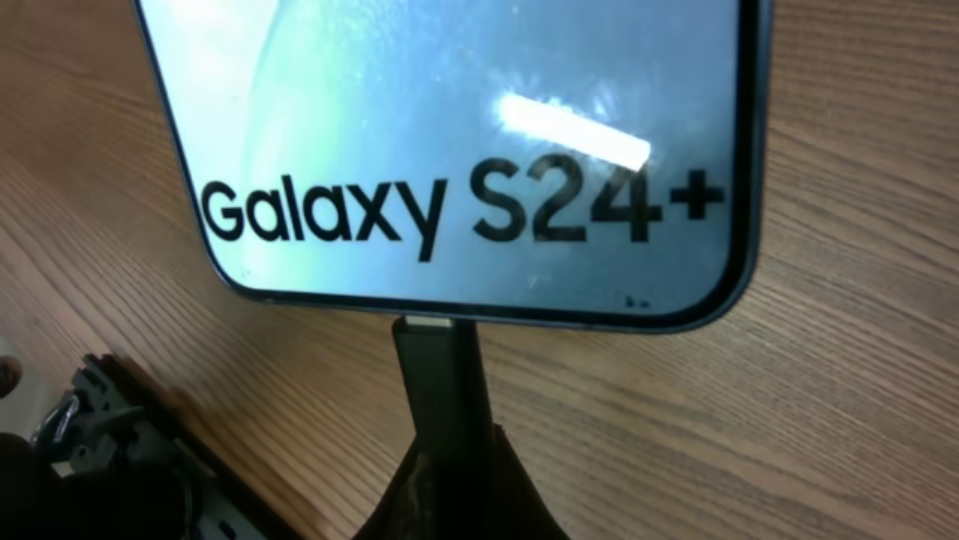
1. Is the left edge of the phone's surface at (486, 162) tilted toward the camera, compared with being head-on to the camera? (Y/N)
N
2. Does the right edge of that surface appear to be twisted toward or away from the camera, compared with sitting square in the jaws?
Toward
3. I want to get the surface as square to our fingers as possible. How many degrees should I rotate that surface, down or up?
Turn it down by 6 deg
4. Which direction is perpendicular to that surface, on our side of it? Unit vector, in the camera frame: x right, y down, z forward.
(-0.38, 0.30, -0.88)
